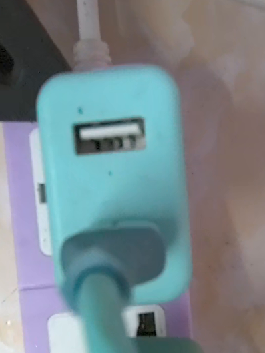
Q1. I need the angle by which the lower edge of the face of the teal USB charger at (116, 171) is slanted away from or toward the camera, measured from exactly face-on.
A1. toward the camera by 5 deg

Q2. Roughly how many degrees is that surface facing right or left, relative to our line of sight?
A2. left by 4 deg

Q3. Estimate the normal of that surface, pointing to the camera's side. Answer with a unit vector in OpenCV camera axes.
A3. (-0.04, -0.07, -1.00)

